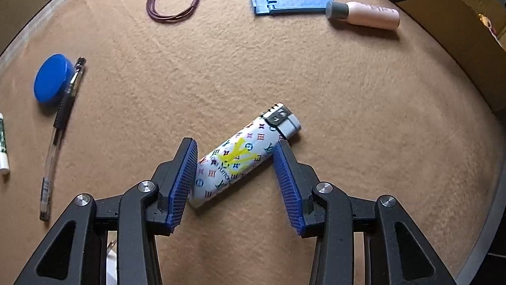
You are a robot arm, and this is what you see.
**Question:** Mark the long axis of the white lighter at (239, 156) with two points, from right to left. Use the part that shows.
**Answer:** (291, 111) and (185, 198)

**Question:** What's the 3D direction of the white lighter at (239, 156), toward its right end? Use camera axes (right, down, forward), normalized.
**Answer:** [0.75, -0.64, 0.14]

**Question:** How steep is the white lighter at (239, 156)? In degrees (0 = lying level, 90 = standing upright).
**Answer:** 0 degrees

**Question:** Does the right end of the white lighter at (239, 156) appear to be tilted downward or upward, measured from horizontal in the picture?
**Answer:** Up

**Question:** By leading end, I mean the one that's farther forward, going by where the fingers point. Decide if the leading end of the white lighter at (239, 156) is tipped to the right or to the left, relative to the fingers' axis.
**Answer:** Right

